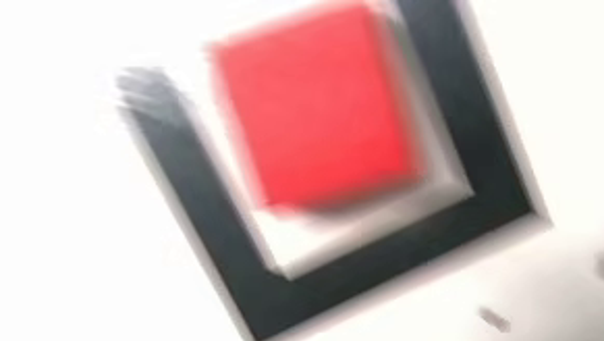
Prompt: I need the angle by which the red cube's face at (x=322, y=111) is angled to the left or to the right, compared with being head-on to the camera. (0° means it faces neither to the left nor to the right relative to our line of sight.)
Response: 9 degrees left

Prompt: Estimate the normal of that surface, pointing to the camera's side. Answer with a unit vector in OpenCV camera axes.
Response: x=-0.18, y=0.04, z=-0.98

